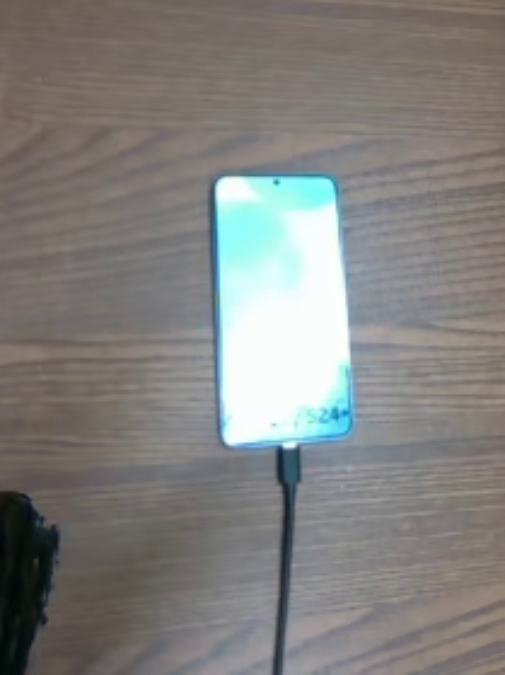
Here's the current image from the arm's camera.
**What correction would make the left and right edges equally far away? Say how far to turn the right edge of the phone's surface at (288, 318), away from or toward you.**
Turn it toward me by 7 degrees.

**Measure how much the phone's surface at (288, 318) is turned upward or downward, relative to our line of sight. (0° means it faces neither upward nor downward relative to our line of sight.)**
Upward by 7 degrees.

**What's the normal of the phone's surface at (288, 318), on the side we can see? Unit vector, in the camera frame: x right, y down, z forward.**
[0.08, -0.09, -0.99]

